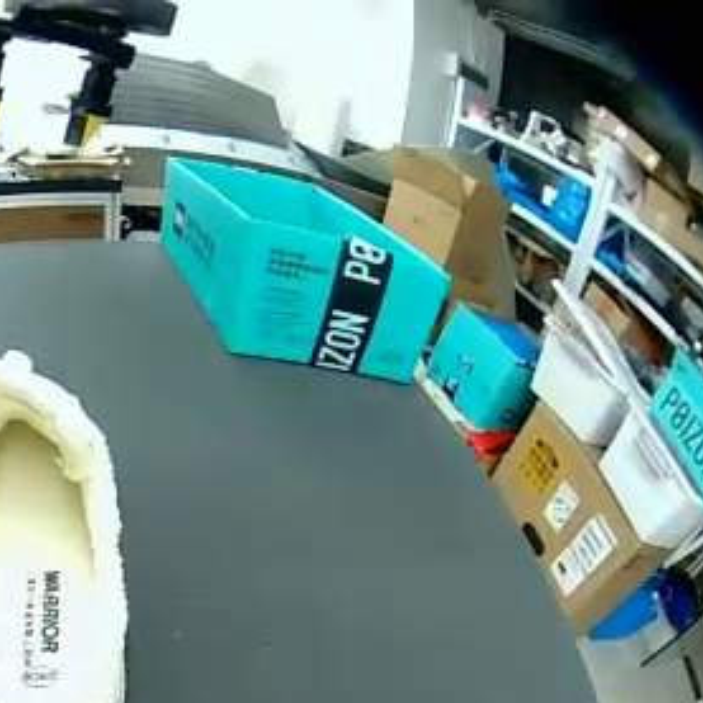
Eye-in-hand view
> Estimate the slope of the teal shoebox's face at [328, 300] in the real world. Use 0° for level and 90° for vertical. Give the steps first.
Normal (right, down, forward): [0.39, 0.51, -0.76]
Up: [0.36, -0.85, -0.38]
Result: 90 degrees.
